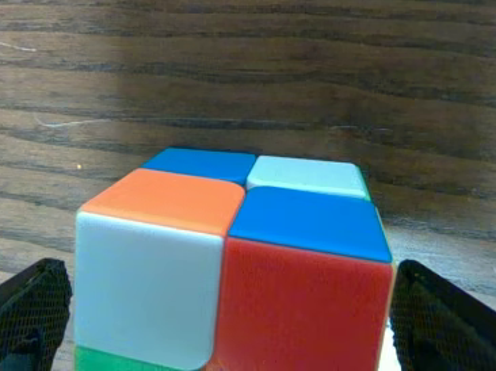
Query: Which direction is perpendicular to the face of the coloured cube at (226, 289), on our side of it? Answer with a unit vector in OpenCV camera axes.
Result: [-0.15, 0.26, -0.95]
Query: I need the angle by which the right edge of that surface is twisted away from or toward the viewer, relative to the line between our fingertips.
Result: Toward the viewer by 12 degrees
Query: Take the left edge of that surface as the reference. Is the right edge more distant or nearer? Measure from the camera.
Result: Nearer
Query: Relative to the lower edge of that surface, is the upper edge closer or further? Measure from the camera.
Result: Closer
